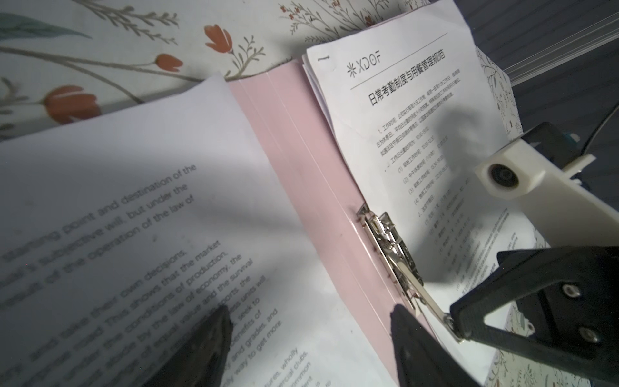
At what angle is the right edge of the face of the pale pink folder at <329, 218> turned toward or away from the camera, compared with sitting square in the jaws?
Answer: 34 degrees away
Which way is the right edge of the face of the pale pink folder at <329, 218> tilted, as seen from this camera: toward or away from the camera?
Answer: away
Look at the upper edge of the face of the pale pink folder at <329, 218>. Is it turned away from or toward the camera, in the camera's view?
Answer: away
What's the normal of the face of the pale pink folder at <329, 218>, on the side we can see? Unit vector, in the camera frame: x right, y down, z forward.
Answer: x=0.56, y=-0.19, z=-0.81
